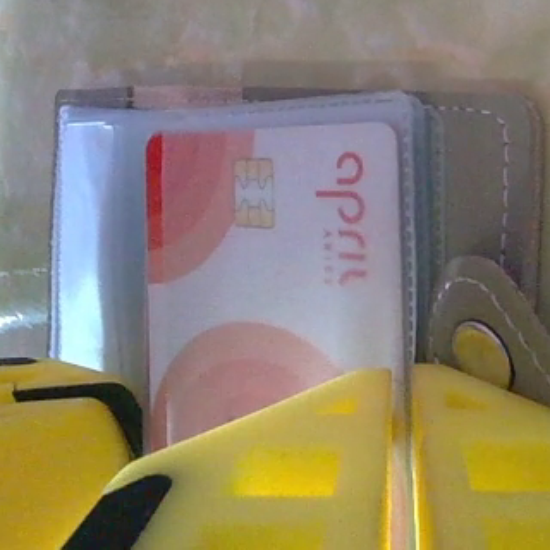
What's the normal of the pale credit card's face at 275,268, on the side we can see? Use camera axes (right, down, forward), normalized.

x=-0.66, y=0.19, z=-0.73

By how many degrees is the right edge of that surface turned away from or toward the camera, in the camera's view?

toward the camera by 42°

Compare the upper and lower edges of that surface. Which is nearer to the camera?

the upper edge

